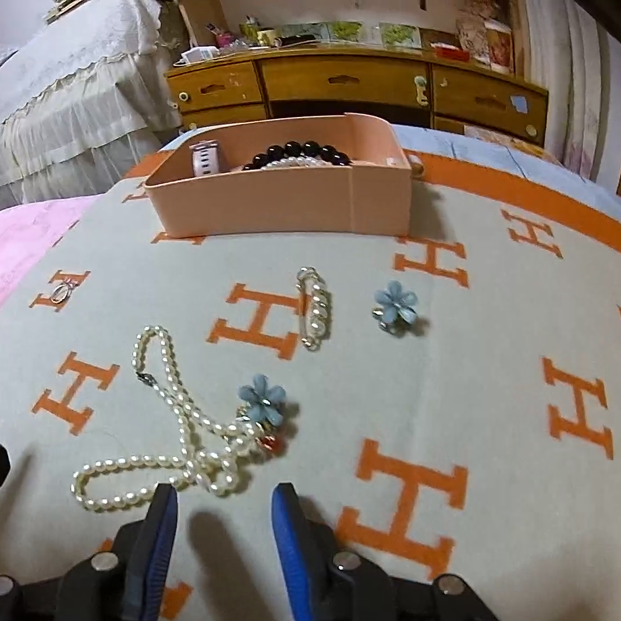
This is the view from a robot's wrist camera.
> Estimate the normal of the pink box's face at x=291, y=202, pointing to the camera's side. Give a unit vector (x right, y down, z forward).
(-0.12, 0.71, -0.69)
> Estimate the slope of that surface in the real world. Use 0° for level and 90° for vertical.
90°
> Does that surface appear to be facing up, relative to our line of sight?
no
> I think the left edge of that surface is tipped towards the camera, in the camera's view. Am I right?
no
